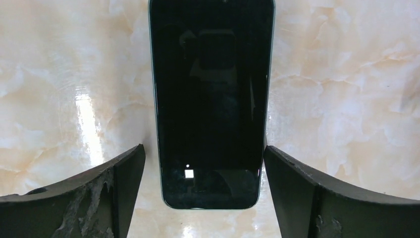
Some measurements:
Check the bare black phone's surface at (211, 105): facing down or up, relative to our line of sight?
down

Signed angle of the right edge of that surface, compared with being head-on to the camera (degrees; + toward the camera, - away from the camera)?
-2

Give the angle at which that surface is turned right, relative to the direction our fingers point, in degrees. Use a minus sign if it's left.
2

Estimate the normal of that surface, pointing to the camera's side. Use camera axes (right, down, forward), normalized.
(0.03, 0.28, -0.96)

